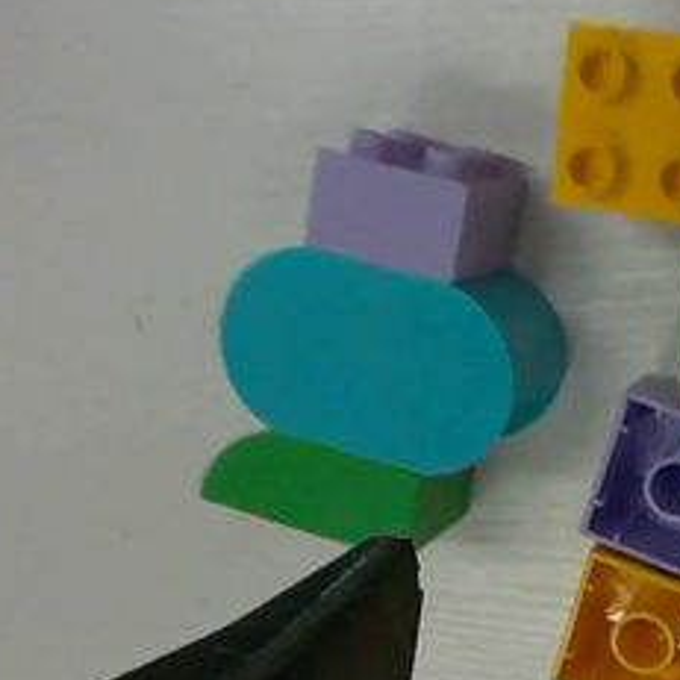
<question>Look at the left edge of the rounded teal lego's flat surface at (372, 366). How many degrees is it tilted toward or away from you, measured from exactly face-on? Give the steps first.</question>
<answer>Normal (right, down, forward): (-0.47, 0.15, -0.87)
Result: away by 27°</answer>
